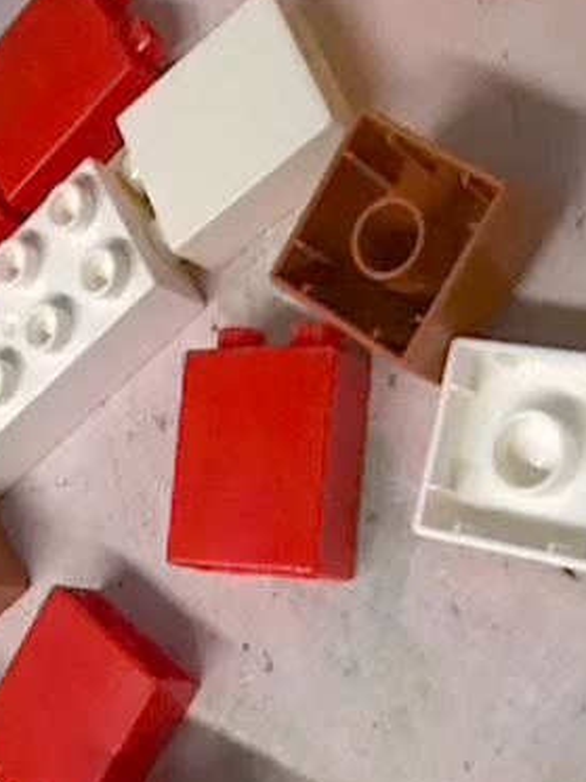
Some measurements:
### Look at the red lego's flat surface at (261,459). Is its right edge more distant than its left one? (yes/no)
no

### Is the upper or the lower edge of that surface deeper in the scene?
upper

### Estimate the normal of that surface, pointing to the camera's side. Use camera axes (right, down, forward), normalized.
(-0.41, -0.17, -0.90)

